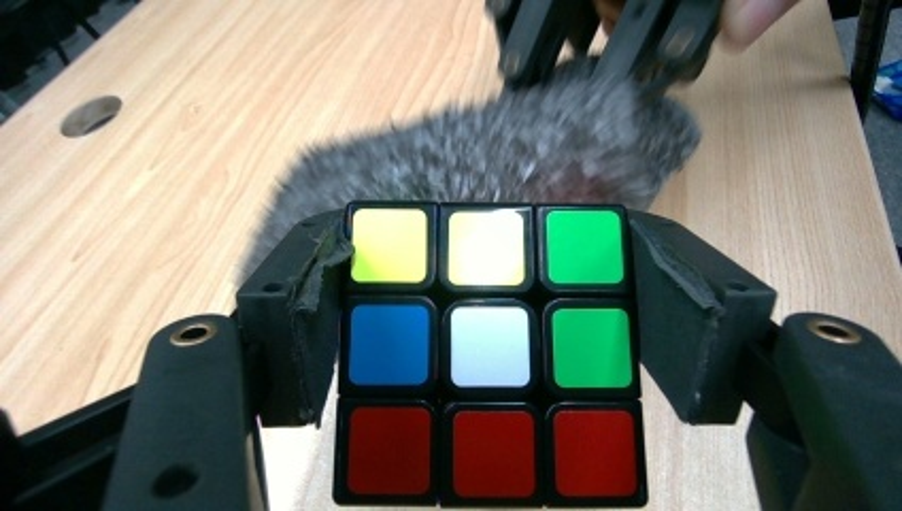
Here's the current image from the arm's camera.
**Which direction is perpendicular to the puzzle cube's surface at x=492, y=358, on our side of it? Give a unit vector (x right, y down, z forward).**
(-0.01, -0.25, -0.97)

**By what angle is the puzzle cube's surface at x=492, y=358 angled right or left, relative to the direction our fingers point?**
0 deg

